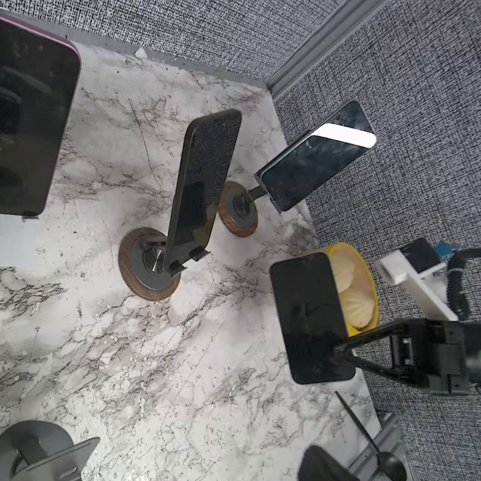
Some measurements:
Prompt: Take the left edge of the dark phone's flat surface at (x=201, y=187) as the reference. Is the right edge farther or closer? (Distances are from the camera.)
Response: farther

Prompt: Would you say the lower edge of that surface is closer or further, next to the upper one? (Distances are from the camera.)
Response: further

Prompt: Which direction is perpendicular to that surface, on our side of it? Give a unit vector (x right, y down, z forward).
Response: [0.79, 0.51, -0.33]

